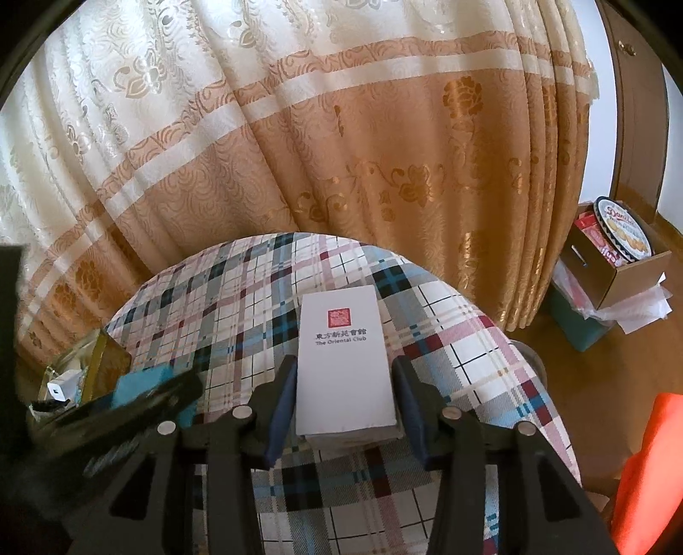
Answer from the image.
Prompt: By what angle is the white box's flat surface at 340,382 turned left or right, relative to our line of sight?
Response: 4 degrees left

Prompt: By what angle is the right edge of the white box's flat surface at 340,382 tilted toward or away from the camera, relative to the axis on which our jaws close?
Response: 3 degrees toward

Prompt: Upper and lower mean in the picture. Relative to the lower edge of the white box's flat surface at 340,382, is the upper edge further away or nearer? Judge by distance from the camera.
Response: further away

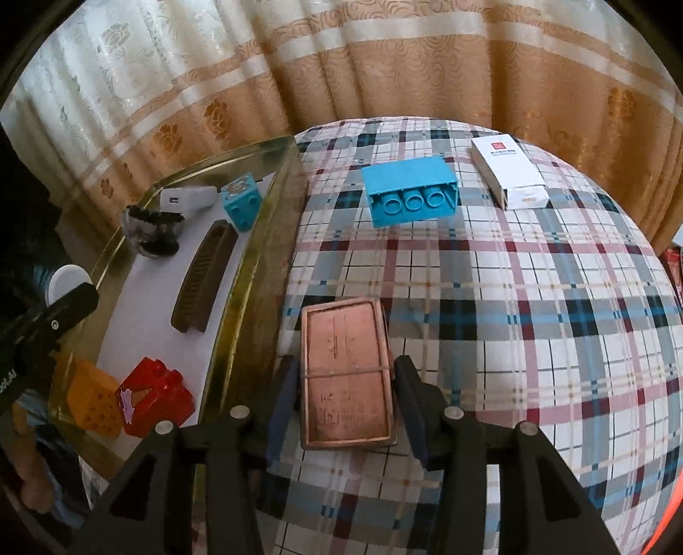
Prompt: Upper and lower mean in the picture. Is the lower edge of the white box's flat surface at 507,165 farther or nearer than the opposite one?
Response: nearer

